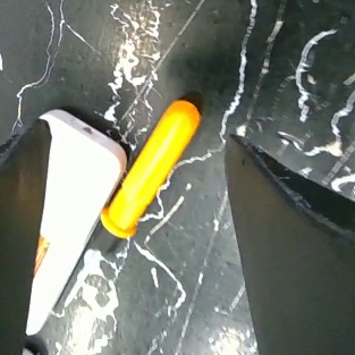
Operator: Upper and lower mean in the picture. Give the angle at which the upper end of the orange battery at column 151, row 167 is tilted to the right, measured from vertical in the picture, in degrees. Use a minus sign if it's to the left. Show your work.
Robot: Ends: upper column 191, row 103; lower column 110, row 232
Result: 32
